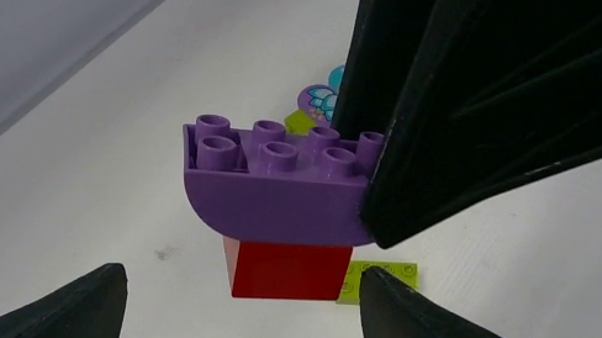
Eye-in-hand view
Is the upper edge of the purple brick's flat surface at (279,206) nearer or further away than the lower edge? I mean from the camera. nearer
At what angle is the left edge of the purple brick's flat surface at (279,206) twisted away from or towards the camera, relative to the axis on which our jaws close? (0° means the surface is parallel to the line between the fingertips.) towards by 7 degrees
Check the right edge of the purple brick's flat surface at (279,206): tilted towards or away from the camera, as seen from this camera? away
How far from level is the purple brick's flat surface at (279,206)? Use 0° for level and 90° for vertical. 57 degrees
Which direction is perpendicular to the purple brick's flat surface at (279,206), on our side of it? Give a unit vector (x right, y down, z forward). (0.20, 0.35, -0.92)
